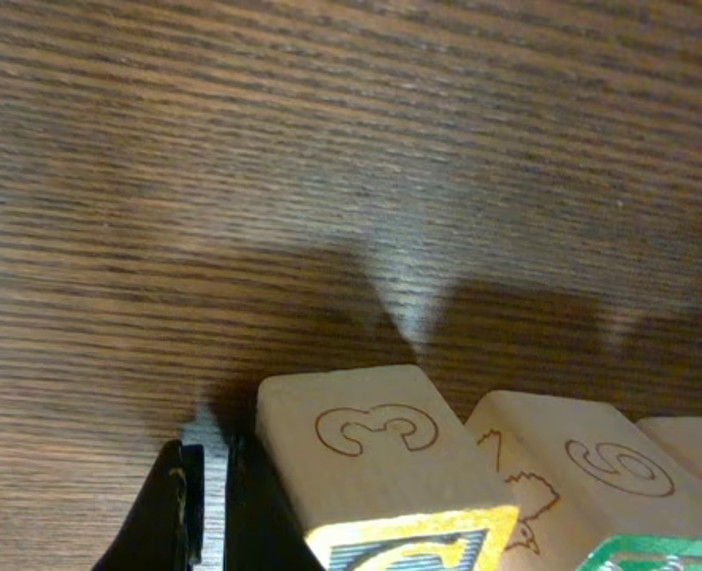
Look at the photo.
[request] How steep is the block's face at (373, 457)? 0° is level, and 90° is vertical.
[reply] 85 deg.
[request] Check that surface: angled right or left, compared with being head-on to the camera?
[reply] Right.
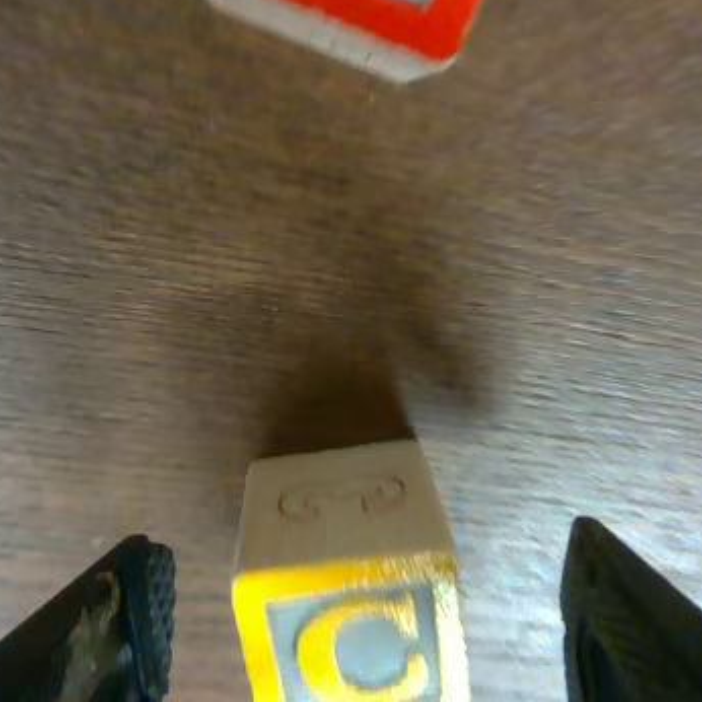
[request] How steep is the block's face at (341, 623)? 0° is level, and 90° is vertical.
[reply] 2 deg.
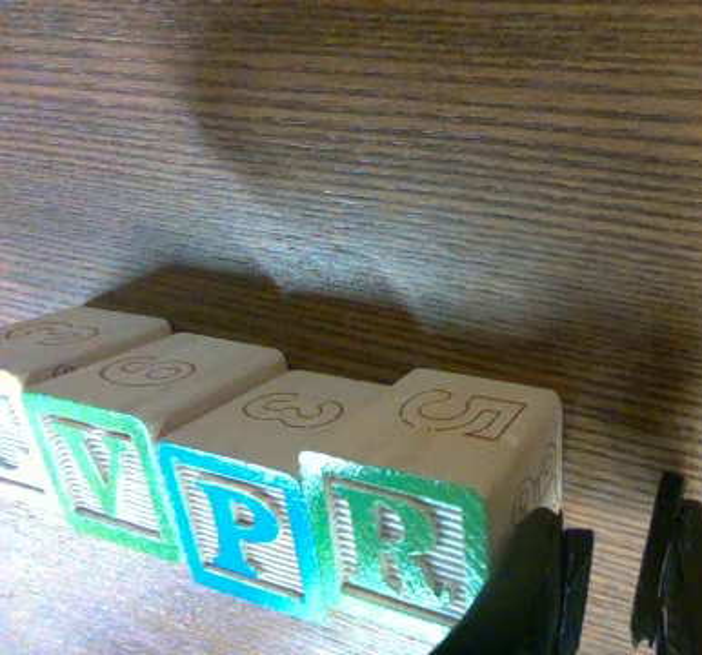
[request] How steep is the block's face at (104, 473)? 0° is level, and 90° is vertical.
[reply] 1 deg.
